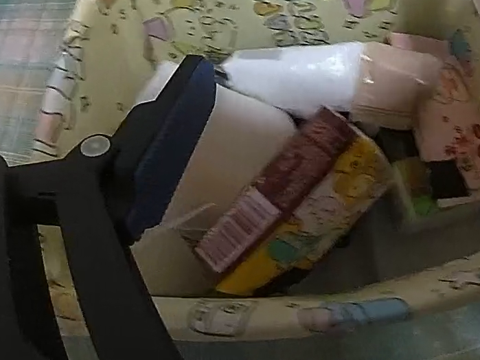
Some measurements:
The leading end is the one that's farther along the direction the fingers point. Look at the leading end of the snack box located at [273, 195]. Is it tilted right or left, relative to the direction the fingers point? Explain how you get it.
Ends: upper [340, 115]; lower [203, 271]
Axis, lower to upper (right, down, forward): (0.66, -0.76, -0.02)
Fingers: (0.21, -0.72, 0.66)
Result: Right
